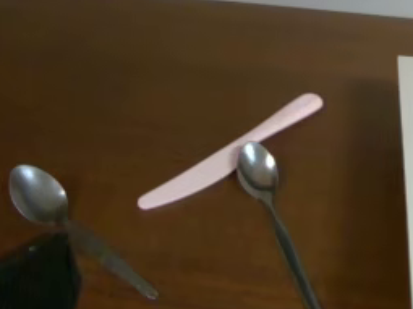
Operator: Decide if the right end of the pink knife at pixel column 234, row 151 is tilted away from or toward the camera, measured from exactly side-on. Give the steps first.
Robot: Ends: right column 318, row 94; left column 143, row 213
Axis, left to right (right, down, forward): (0.73, -0.48, 0.48)
Result: Away
